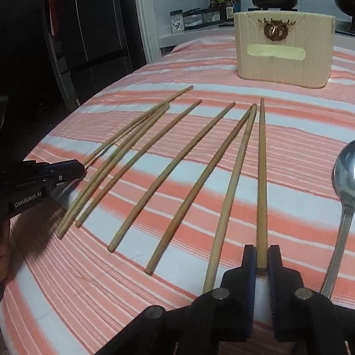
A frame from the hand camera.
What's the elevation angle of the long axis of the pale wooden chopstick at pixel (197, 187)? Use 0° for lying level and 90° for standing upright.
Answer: 0 degrees
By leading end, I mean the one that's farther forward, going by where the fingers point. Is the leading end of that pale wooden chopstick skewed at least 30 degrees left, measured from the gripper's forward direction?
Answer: No
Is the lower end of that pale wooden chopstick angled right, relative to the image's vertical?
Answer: No
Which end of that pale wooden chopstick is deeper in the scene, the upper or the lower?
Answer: The upper end
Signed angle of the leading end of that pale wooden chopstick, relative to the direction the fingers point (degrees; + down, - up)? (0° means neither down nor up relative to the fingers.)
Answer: -36
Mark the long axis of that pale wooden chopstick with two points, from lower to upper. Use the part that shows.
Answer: (147, 273) and (254, 105)
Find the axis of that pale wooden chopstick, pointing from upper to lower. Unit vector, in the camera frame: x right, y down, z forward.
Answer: x=-0.52, y=0.70, z=-0.49
